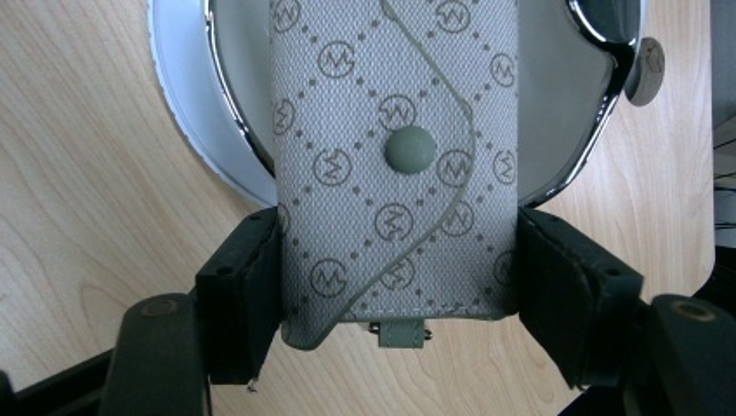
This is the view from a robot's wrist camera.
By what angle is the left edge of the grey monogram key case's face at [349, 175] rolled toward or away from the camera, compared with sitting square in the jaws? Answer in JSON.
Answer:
{"direction": "toward", "degrees": 2}
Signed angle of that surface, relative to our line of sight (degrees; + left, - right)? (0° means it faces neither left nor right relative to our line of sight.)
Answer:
0
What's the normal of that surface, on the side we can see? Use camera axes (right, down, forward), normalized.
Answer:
[0.05, 0.08, -1.00]
